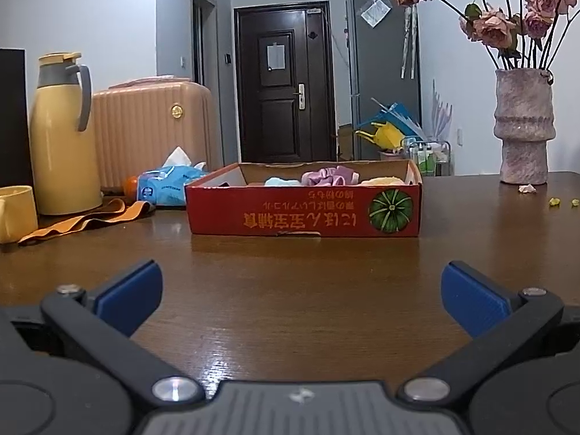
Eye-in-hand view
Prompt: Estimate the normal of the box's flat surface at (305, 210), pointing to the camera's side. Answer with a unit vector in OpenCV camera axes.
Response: x=-0.21, y=0.31, z=-0.93

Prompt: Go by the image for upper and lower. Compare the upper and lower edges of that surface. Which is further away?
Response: lower

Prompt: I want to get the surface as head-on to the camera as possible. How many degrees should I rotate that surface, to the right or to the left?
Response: turn it 11 degrees right

